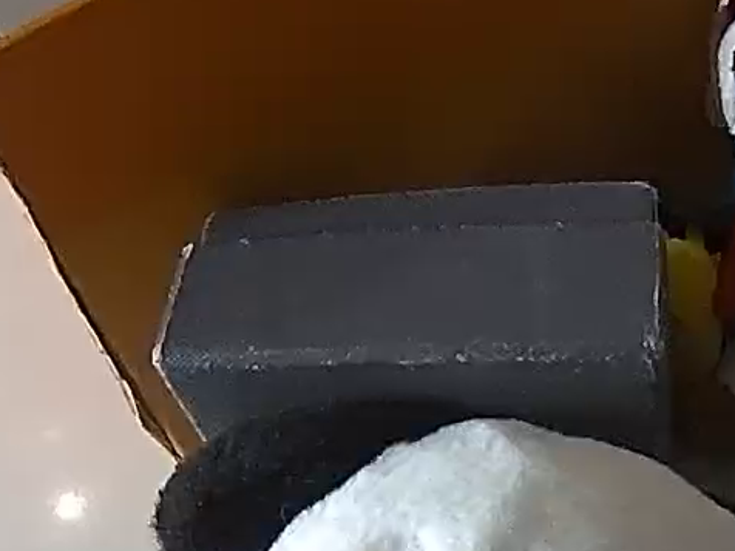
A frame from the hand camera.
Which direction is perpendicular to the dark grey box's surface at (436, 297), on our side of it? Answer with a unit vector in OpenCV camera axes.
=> x=-0.22, y=-0.63, z=-0.75
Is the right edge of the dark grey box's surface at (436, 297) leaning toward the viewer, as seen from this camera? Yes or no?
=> Yes
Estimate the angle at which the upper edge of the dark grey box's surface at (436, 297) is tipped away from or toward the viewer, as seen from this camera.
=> Away by 38°
